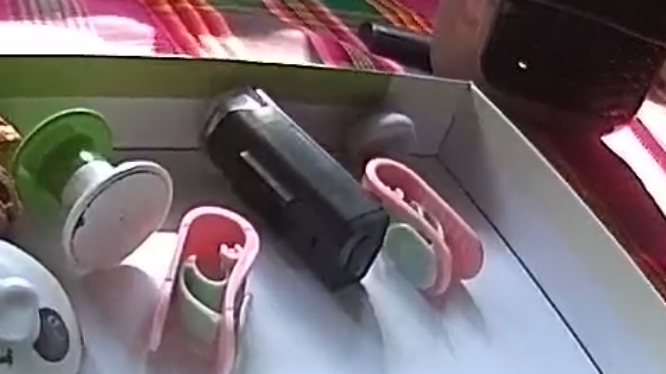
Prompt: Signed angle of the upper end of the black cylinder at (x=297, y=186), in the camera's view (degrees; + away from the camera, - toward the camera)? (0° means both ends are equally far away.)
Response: 28

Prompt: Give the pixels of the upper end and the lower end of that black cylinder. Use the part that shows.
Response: (x=215, y=105) and (x=376, y=269)

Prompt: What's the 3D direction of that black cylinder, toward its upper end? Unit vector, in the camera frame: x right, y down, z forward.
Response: (-0.64, -0.64, 0.43)

